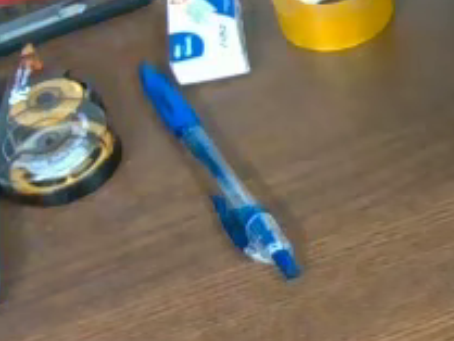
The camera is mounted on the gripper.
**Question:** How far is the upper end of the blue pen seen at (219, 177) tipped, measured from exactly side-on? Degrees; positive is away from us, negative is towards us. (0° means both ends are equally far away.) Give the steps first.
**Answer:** Ends: upper (144, 63); lower (289, 281)
Axis, lower to upper (right, down, forward): (-0.38, -0.60, 0.71)
Result: 47

